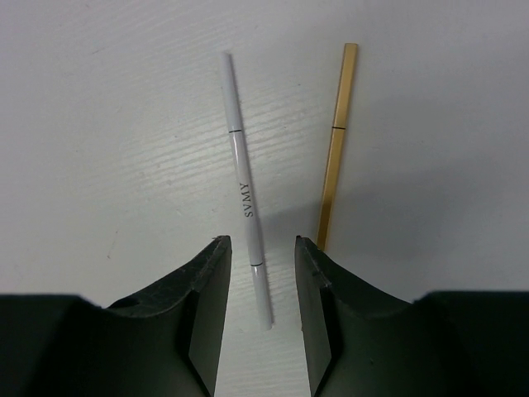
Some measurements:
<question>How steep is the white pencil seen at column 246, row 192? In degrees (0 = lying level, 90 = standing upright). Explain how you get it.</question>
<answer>Ends: upper column 223, row 52; lower column 268, row 329
Axis, lower to upper (right, down, forward): x=-0.15, y=-0.98, z=-0.15
Up: x=-0.17, y=0.17, z=-0.97
Result: 0 deg</answer>
